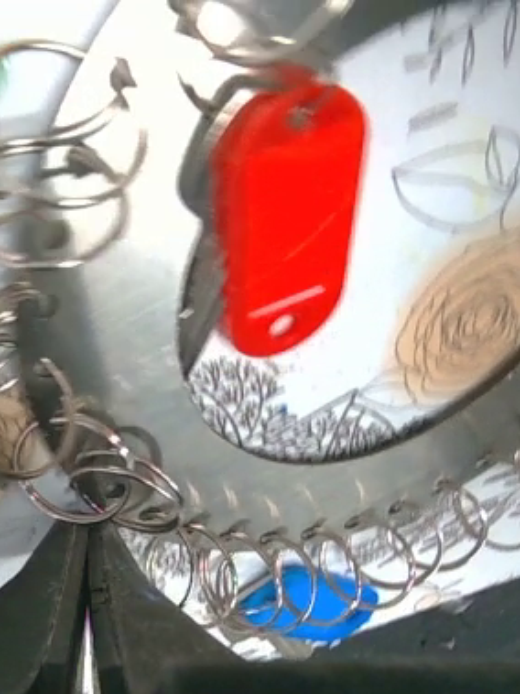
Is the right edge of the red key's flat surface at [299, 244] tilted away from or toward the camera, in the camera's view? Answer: Away from the camera.
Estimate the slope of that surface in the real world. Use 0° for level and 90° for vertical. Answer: 5 degrees.
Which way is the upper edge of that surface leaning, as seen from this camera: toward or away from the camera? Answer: Toward the camera.
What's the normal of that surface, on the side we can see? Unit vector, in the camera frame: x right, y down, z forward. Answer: (0.45, 0.59, -0.67)
